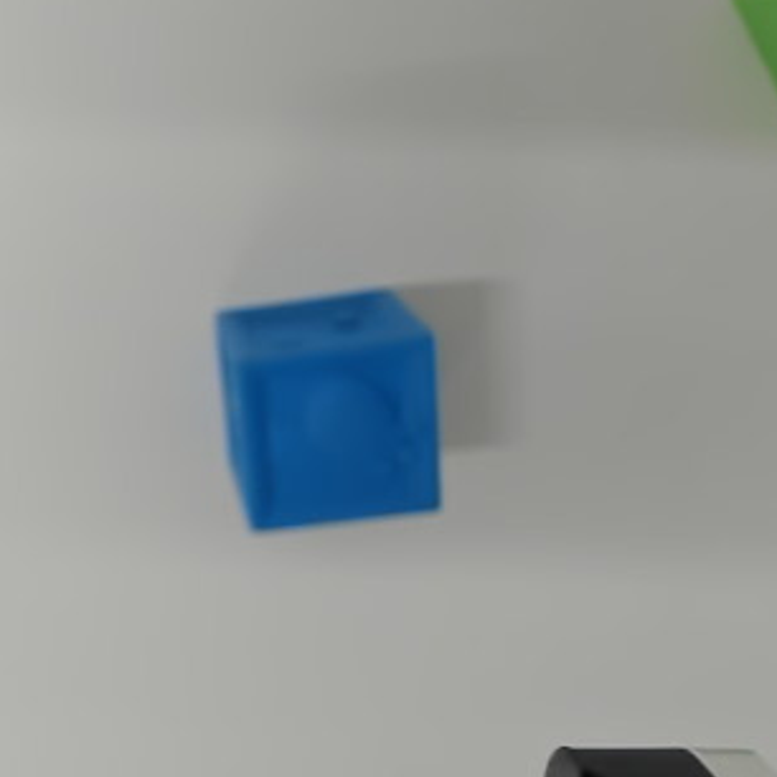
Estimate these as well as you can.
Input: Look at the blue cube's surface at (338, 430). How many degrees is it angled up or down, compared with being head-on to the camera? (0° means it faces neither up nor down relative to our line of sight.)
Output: 18° down.
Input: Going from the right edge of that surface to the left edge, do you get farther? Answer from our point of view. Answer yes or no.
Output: No.
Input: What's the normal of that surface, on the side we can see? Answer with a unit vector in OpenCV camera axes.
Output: [0.21, 0.27, -0.94]
